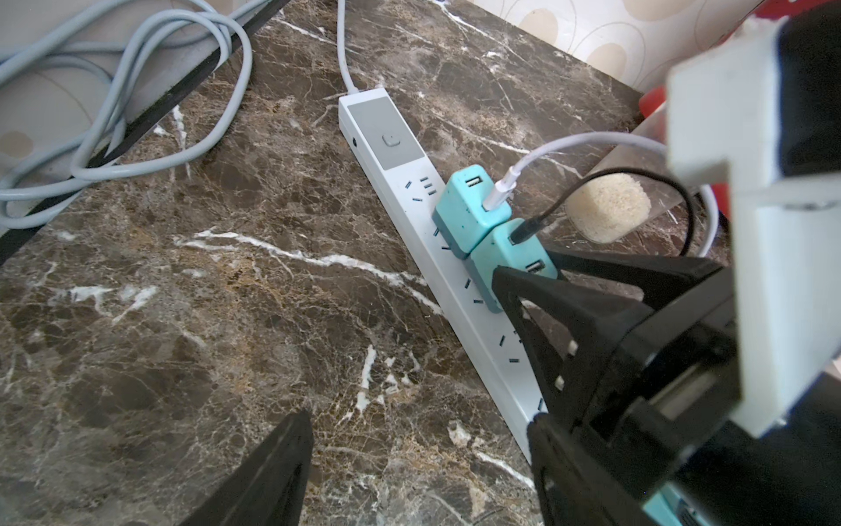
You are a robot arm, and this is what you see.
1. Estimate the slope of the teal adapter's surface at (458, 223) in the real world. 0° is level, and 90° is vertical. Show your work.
Normal (right, down, forward): x=-0.81, y=0.39, z=-0.43
Up: x=0.23, y=-0.39, z=-0.89
Result: 88°
